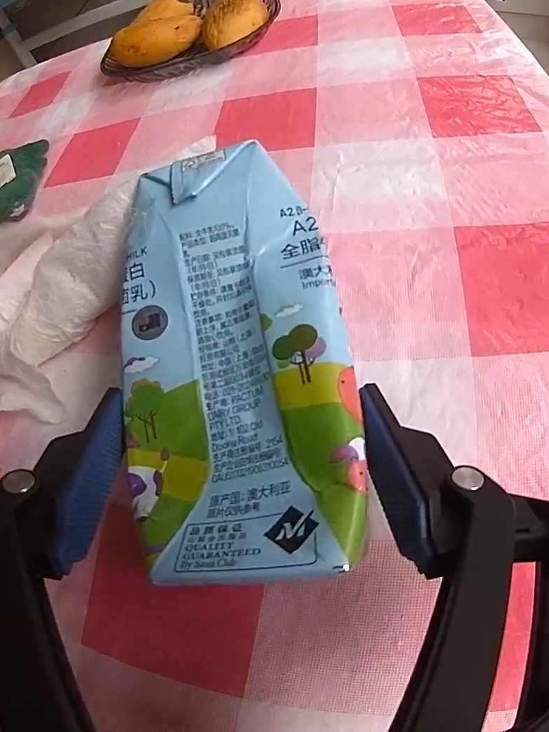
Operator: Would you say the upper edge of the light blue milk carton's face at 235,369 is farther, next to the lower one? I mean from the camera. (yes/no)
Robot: yes
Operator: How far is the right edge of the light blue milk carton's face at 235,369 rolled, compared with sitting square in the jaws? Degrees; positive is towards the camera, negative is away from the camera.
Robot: 17
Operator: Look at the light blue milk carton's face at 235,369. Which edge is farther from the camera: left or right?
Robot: the left edge
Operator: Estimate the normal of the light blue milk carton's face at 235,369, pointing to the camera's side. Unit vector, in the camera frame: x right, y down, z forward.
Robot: (-0.22, -0.32, -0.92)
